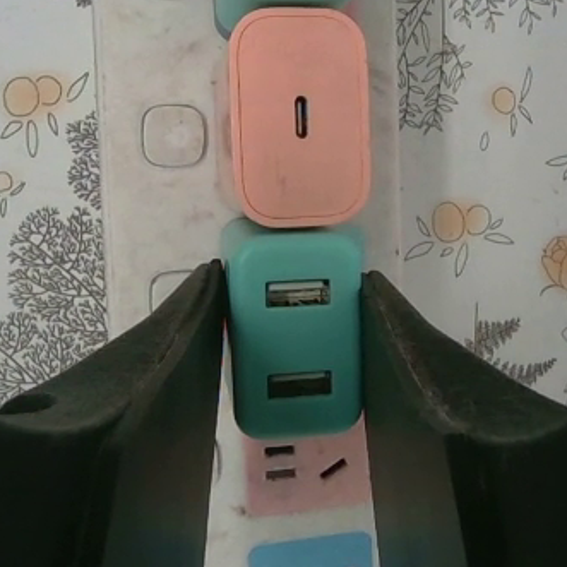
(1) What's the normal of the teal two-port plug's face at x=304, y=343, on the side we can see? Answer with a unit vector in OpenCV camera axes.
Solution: x=0.10, y=0.17, z=-0.98
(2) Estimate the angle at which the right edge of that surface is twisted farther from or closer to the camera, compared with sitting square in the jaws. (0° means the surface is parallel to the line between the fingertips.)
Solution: 7° farther from the camera.
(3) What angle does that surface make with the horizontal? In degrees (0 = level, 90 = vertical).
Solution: 4°.
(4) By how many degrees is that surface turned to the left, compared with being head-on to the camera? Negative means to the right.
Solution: -7
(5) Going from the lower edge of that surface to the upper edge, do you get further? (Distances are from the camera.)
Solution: No.
